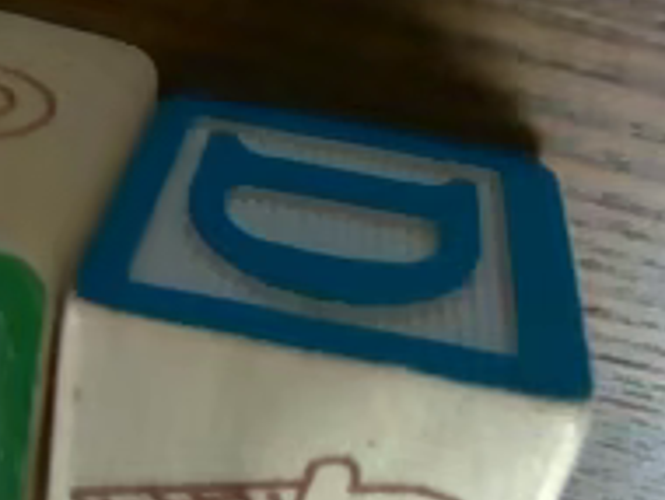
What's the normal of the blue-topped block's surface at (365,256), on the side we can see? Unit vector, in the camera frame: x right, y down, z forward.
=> (0.21, -0.82, -0.53)
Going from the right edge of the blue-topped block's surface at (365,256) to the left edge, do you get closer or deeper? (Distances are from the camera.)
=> Closer
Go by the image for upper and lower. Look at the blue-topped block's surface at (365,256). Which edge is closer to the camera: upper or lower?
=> Lower
